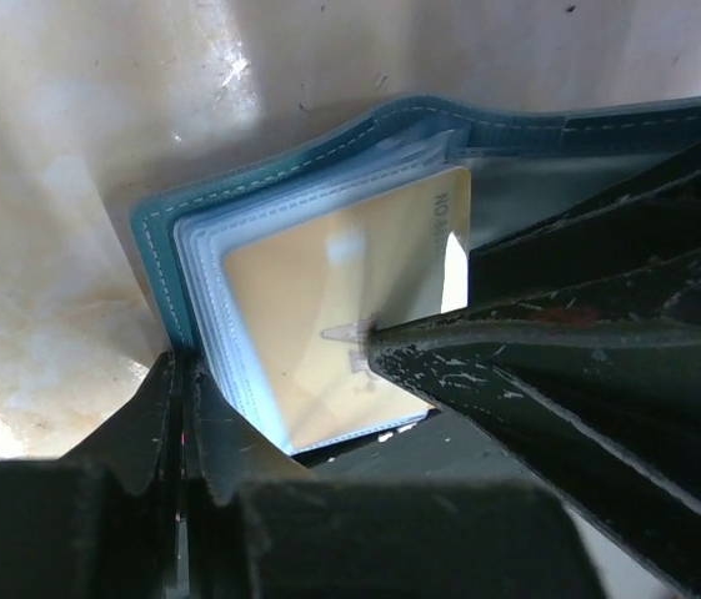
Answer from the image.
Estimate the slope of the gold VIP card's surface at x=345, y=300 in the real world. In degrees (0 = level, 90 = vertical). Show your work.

Normal (right, down, forward): x=0.41, y=0.55, z=-0.72
Up: x=0.49, y=0.57, z=-0.66
Result: 6 deg

